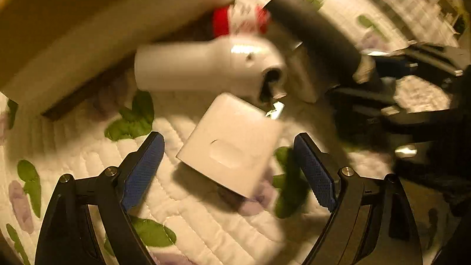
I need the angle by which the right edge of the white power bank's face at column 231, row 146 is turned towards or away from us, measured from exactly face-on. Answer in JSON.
{"direction": "away", "degrees": 2}
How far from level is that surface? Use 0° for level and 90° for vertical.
8°
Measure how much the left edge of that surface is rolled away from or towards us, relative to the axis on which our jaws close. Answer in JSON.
{"direction": "towards", "degrees": 1}
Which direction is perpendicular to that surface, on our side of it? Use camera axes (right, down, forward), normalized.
[0.06, -0.15, -0.99]
